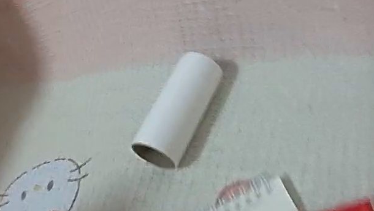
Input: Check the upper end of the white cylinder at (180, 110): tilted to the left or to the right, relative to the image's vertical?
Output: right
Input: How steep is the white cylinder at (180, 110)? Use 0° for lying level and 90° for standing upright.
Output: 4 degrees
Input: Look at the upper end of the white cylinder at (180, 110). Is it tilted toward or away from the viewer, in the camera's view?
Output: away
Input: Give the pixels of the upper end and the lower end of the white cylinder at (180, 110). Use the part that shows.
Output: (208, 57) and (152, 163)
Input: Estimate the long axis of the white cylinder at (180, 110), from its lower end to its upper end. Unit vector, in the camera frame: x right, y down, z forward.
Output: x=0.41, y=-0.80, z=0.44
